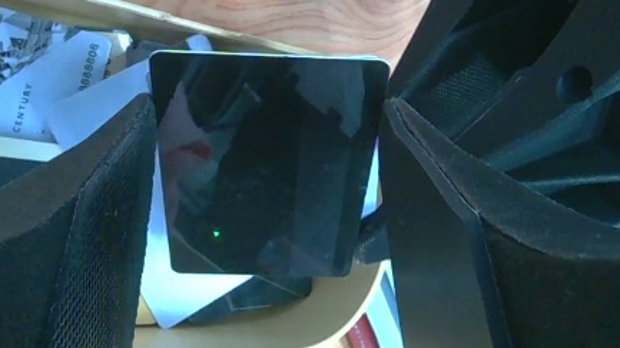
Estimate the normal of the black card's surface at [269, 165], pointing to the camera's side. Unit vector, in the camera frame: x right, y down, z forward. x=0.08, y=0.52, z=-0.85
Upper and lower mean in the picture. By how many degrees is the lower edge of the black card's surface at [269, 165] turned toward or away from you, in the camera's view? Away by 31 deg.
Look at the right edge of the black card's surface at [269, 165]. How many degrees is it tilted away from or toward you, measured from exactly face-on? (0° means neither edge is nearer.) Away by 1 deg.
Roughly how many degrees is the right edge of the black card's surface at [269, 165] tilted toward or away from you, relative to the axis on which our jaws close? Away by 2 deg.
